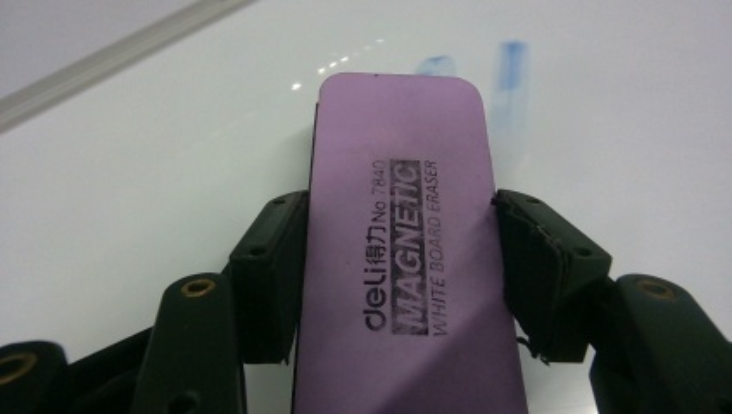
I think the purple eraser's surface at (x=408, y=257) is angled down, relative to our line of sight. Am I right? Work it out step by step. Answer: Normal (right, down, forward): (0.04, -0.41, -0.91)
Result: no
